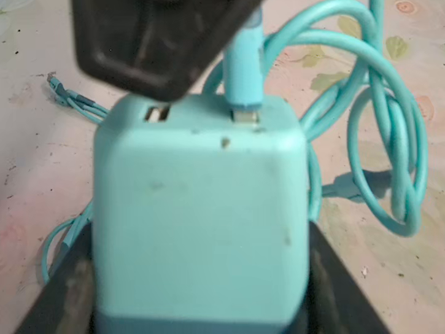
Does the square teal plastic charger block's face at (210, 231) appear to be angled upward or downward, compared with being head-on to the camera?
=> Down.
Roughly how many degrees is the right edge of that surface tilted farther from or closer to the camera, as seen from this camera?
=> 3° closer.
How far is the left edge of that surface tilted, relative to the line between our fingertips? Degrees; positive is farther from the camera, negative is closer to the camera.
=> 5
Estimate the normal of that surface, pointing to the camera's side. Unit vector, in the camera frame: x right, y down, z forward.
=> [-0.01, 0.38, -0.92]
